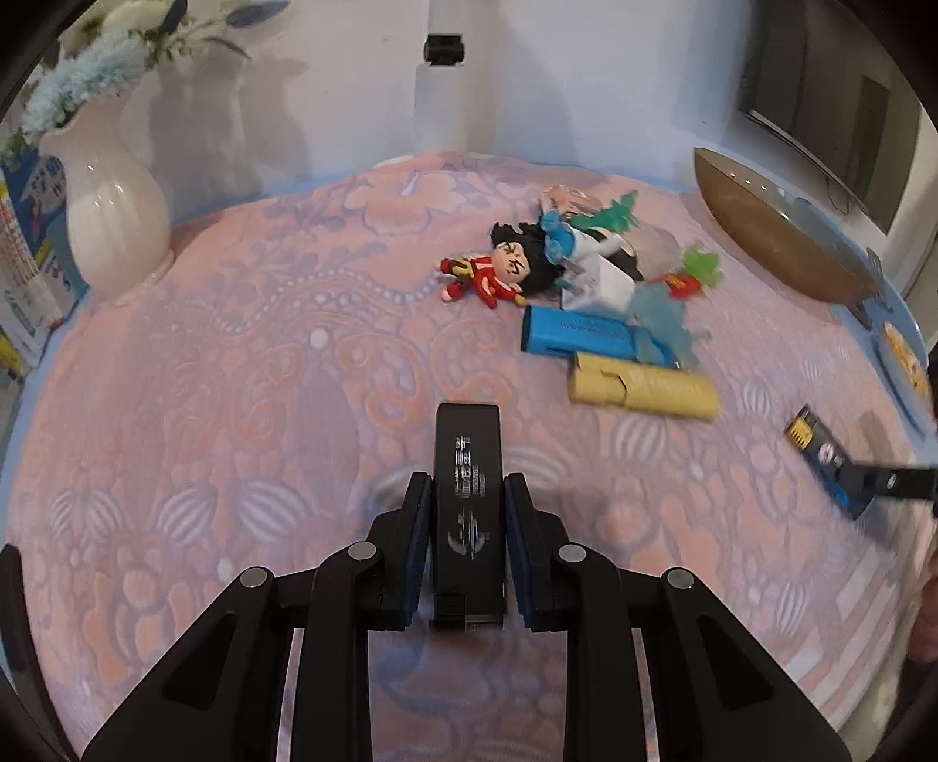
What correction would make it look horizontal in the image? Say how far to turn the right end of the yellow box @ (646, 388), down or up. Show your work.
Ends: right (722, 402); left (569, 375)
Result: turn it up by 10 deg
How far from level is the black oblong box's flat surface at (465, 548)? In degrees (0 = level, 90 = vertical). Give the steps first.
Normal (right, down, forward): x=0.01, y=-0.53, z=-0.84
Up: x=0.06, y=-0.59, z=-0.80
Result: 5 deg
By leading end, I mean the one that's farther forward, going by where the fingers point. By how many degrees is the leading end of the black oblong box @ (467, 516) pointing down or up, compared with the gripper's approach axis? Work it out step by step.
Ends: upper (465, 402); lower (469, 629)
Axis, lower to upper (right, down, forward): x=-0.02, y=-0.82, z=0.57
Fingers: x=-0.02, y=-0.24, z=0.97
Result: up by 42 deg
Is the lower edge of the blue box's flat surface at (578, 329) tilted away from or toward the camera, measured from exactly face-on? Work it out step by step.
Normal (right, down, forward): x=0.05, y=-0.54, z=-0.84
Result: toward the camera
